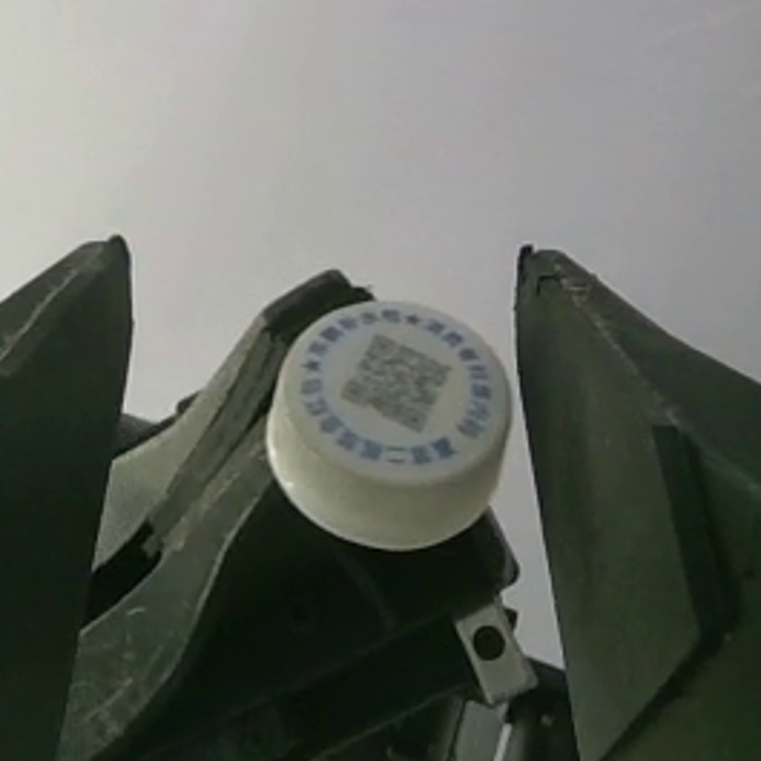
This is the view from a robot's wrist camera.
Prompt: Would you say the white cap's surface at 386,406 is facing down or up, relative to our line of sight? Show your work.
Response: Normal (right, down, forward): x=0.12, y=-0.59, z=-0.80
Result: Up

